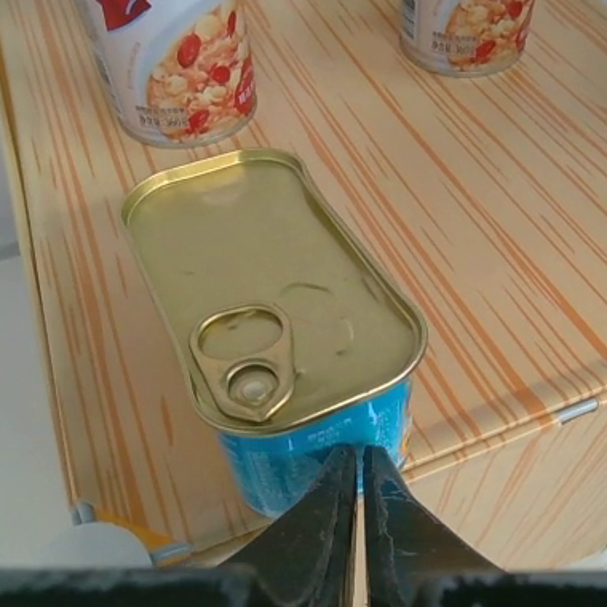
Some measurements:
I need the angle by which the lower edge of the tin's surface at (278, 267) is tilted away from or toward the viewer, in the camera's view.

47 deg toward the viewer

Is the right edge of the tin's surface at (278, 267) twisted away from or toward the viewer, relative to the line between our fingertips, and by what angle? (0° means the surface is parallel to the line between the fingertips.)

0 deg

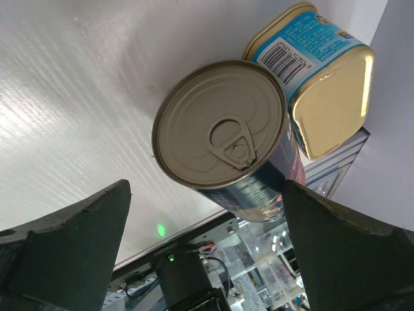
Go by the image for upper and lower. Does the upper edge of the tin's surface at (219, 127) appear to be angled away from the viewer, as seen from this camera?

Yes

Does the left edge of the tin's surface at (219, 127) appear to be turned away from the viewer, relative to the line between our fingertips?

Yes

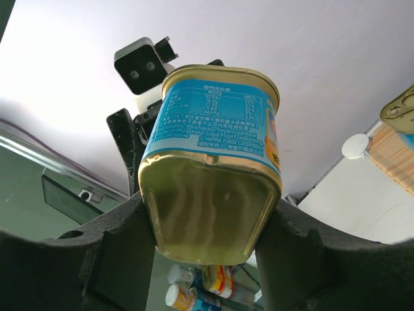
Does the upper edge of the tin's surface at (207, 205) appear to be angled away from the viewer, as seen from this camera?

No

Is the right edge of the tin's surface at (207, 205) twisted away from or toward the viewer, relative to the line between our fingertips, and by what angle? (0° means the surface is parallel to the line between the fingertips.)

6 deg toward the viewer

